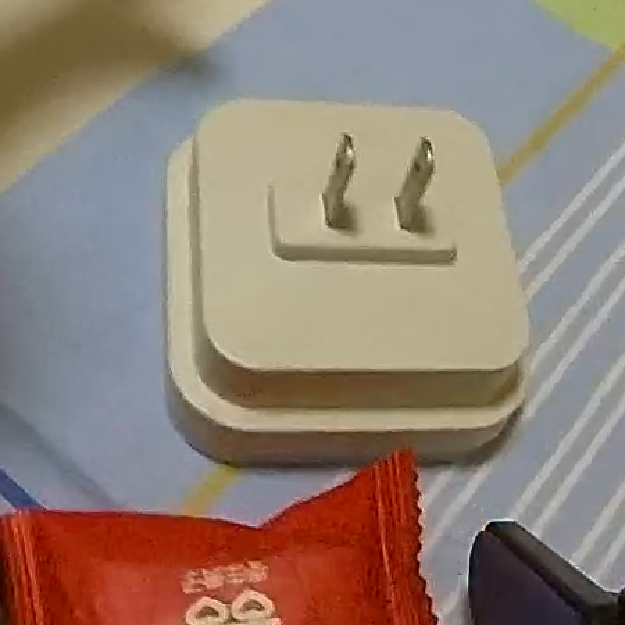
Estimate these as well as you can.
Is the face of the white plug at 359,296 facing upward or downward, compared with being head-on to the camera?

up

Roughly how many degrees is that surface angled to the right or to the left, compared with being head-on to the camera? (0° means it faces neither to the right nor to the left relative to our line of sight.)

right by 12°

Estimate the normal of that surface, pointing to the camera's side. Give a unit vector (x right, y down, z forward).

x=0.15, y=-0.40, z=-0.90

